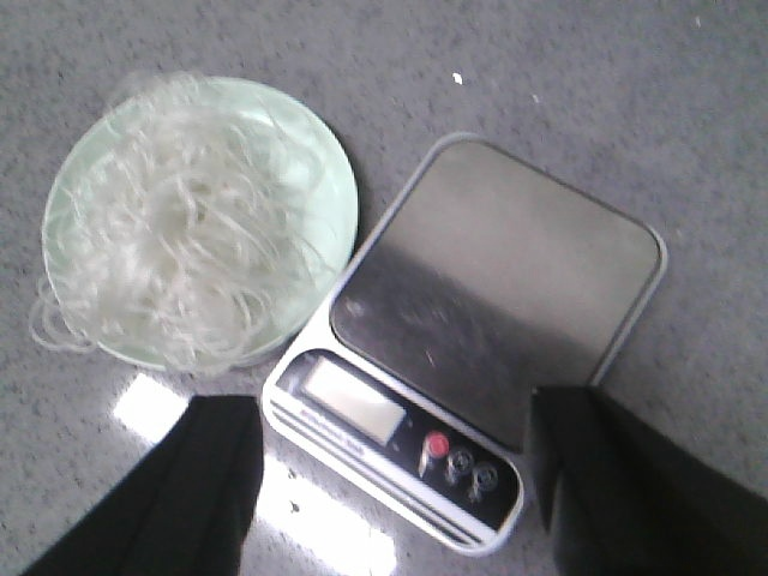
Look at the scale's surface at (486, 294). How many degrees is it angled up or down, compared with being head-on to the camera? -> Up by 11 degrees
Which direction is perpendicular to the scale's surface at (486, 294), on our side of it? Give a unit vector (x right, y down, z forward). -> (-0.03, -0.20, -0.98)
